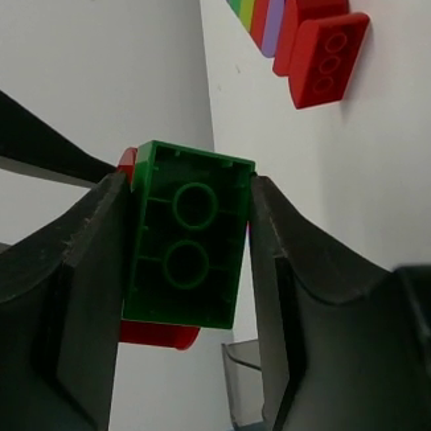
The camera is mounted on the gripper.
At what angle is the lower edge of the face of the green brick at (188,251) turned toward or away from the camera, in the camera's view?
Away from the camera by 7 deg.
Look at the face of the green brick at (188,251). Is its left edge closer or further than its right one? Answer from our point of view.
Closer.
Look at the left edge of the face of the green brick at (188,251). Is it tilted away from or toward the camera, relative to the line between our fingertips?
Toward the camera.
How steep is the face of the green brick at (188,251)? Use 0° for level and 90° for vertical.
87 deg.
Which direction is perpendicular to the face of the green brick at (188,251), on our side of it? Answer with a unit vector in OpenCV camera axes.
(0.26, 0.05, -0.96)
